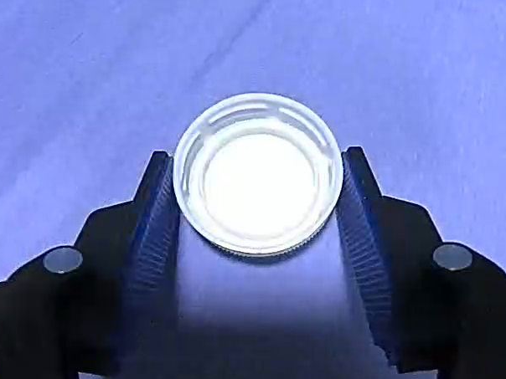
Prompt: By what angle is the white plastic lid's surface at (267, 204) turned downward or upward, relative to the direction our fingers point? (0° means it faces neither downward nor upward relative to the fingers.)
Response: Up by 23 deg

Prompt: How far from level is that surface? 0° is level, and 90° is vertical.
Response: 26 deg

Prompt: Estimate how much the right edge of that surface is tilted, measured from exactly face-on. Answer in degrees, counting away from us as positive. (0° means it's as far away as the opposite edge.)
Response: -3

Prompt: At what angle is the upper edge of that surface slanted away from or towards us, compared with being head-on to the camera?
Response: Towards by 11 deg

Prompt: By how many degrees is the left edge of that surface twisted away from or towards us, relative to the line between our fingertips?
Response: Away by 4 deg

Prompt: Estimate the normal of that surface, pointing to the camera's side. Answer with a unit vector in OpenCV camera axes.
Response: [-0.08, 0.17, -0.98]

